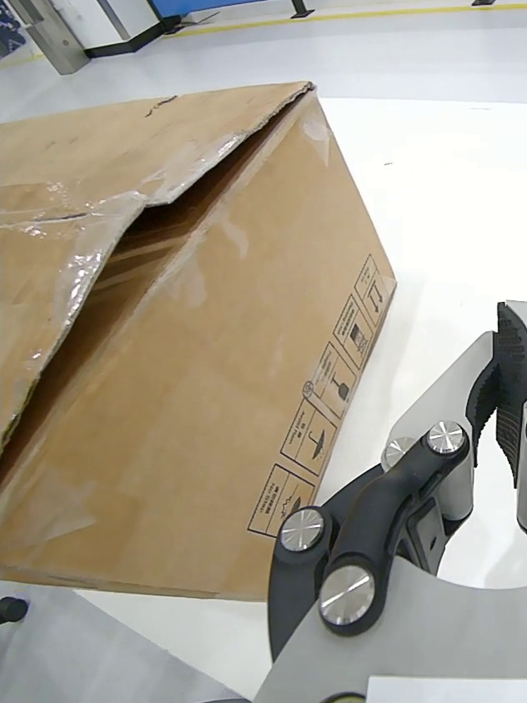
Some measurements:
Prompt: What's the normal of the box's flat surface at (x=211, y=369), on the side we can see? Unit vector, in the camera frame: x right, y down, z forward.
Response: (0.76, 0.07, -0.65)

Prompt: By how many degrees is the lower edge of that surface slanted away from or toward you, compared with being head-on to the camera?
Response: 7° away

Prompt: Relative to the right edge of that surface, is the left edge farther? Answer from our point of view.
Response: no

